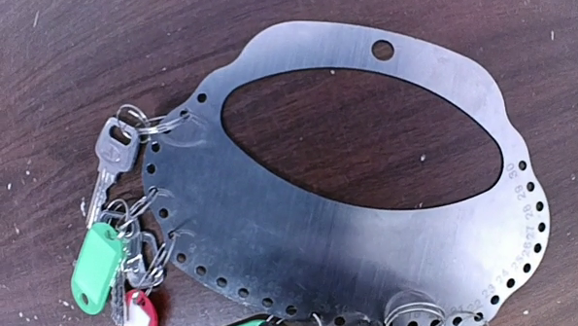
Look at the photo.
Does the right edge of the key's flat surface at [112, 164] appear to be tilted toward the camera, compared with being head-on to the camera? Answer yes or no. yes
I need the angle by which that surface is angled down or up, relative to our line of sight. up by 2 deg
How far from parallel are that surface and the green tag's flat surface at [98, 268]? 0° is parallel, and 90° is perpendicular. 3 deg
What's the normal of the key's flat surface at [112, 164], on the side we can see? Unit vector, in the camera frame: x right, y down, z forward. (-0.17, -0.03, -0.98)
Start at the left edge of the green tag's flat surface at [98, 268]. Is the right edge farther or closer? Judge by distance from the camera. closer
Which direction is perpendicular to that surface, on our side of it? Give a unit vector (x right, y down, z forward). (-0.12, -0.05, -0.99)
